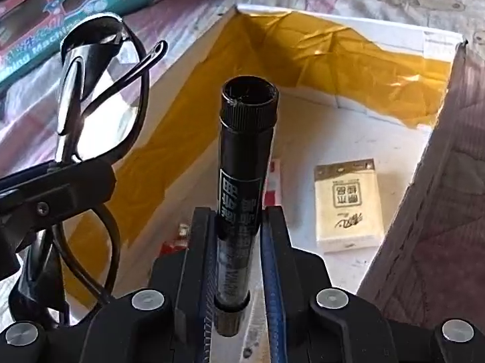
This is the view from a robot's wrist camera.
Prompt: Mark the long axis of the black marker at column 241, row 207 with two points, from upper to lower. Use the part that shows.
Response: column 255, row 76 and column 226, row 337

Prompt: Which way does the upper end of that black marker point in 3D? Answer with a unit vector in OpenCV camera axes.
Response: (0.08, -0.78, -0.62)

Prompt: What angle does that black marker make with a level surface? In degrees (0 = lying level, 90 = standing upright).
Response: 64°

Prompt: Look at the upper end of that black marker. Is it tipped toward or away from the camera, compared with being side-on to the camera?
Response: Toward the camera

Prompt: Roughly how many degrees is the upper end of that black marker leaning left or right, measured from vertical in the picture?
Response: Right by 6°

